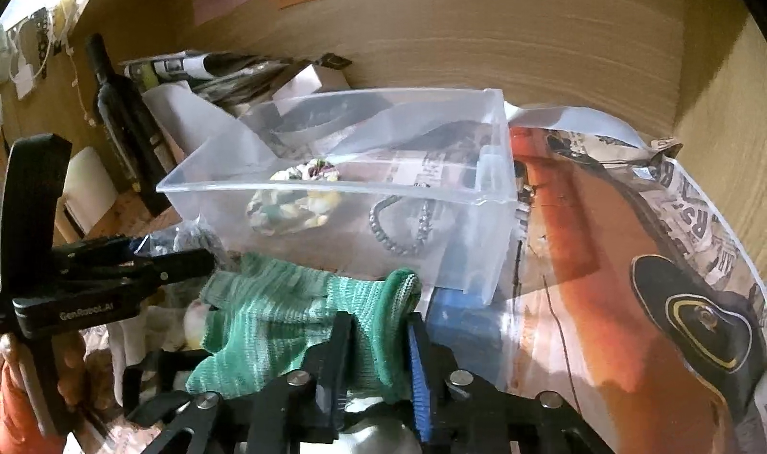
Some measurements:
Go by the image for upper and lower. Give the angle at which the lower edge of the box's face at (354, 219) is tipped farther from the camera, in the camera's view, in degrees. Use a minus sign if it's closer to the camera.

48

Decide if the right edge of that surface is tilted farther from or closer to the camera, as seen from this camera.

Closer to the camera

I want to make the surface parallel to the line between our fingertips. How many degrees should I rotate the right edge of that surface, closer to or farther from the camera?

Turn it farther from the camera by 18 deg

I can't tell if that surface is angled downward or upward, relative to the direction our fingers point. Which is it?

Downward

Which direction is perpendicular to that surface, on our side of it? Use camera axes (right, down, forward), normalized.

[-0.29, 0.71, -0.64]

